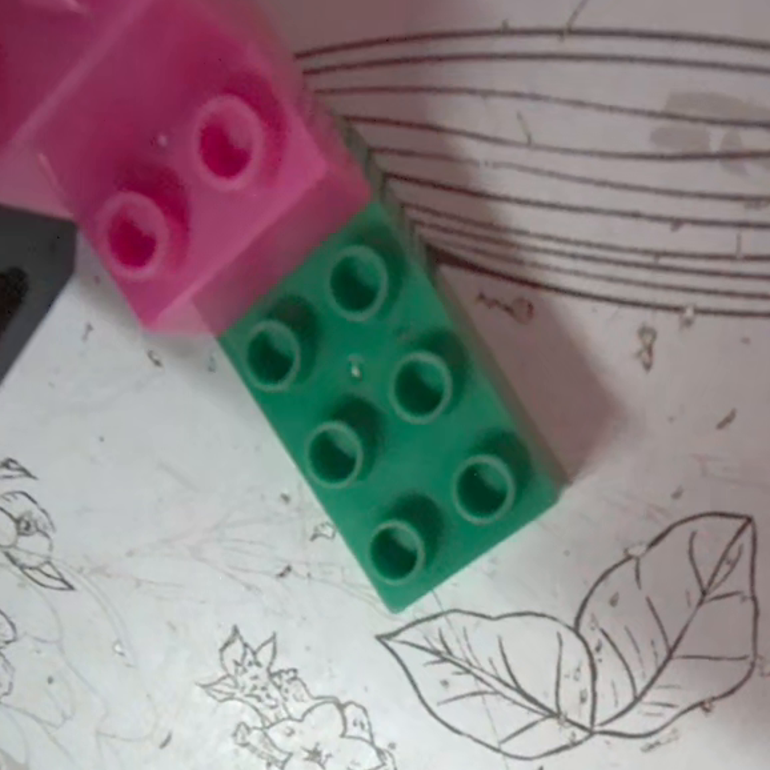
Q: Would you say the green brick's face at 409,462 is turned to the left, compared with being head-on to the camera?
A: yes
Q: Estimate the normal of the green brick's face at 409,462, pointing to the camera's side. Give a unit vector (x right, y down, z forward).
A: x=-0.29, y=0.01, z=-0.96
